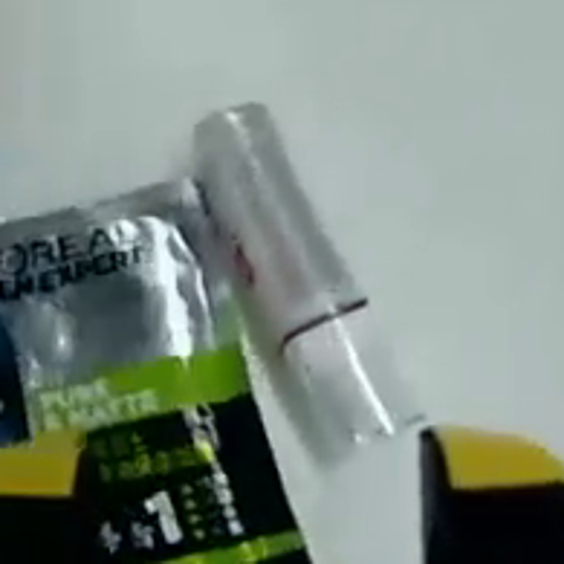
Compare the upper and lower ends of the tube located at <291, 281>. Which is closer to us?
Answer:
lower
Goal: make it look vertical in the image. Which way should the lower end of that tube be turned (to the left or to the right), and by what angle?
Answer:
turn it 26° left
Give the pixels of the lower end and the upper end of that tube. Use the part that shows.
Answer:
<371, 446> and <212, 114>
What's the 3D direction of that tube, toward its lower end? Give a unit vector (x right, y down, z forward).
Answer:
[0.41, 0.87, -0.28]
